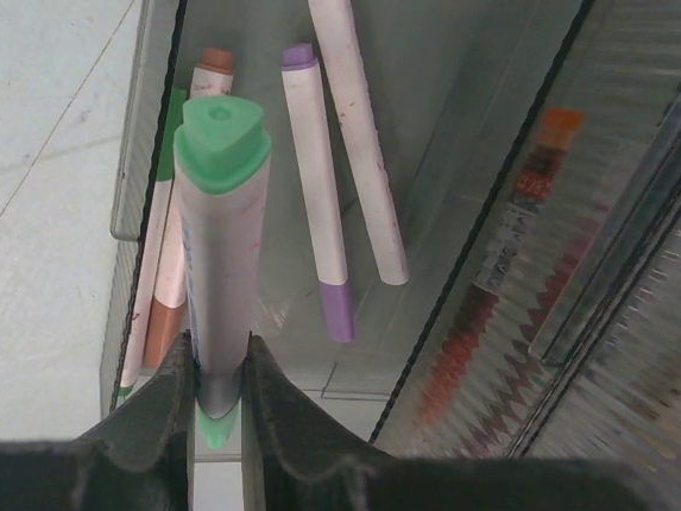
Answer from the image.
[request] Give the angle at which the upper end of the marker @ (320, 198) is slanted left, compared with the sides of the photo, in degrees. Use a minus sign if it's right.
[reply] 9
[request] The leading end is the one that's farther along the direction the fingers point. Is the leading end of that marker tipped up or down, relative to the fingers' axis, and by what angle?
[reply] up by 68 deg
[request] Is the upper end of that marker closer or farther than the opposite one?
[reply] closer
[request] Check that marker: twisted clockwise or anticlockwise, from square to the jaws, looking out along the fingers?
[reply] anticlockwise
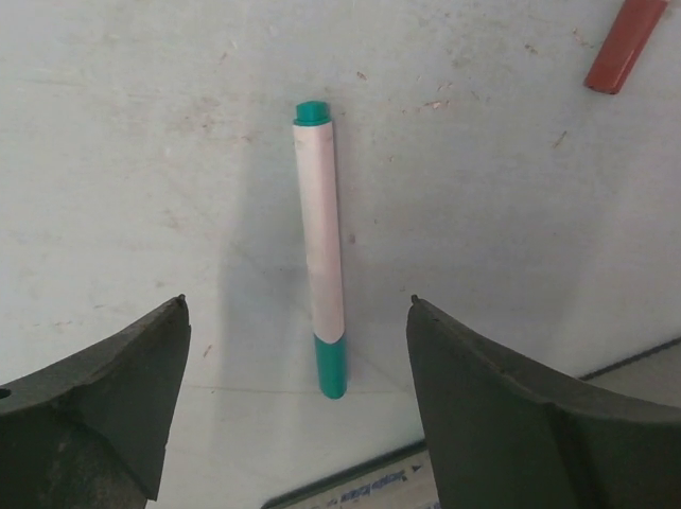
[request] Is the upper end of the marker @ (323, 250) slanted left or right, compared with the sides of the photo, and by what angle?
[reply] left by 4 deg
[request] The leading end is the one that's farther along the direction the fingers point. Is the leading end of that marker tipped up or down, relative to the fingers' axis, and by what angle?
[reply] up by 64 deg
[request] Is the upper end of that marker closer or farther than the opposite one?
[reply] closer
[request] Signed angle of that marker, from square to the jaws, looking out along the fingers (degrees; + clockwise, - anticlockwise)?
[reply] -6
